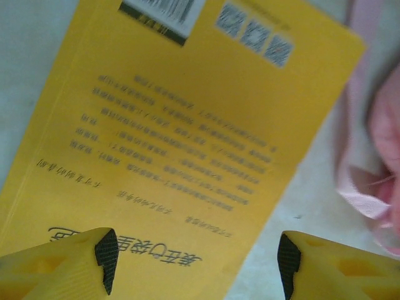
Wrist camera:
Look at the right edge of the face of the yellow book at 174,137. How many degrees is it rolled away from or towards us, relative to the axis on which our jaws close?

Away from us by 13°.

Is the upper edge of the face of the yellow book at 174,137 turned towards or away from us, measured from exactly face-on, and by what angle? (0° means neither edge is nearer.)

Towards us by 9°.

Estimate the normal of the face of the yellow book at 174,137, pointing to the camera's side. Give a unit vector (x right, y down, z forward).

x=0.23, y=0.21, z=-0.95

